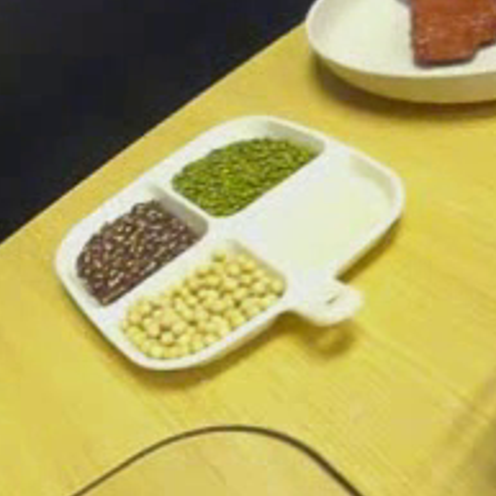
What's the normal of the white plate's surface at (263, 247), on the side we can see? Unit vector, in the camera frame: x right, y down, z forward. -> x=-0.39, y=-0.70, z=-0.59
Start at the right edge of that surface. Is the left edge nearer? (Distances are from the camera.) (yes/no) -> No
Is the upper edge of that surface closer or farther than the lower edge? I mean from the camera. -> Farther
